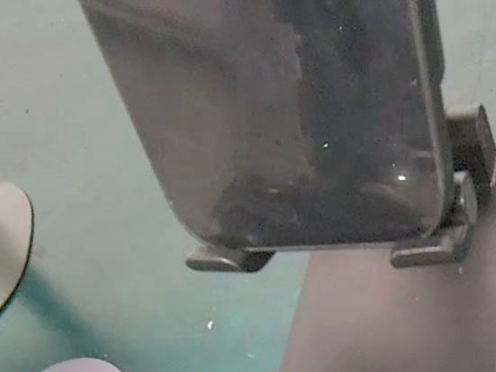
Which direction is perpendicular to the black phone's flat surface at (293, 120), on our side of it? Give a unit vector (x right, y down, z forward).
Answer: (-0.47, 0.30, -0.83)
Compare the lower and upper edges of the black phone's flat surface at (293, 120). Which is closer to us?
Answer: upper
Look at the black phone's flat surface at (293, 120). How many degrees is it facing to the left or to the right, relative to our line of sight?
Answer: left by 25°
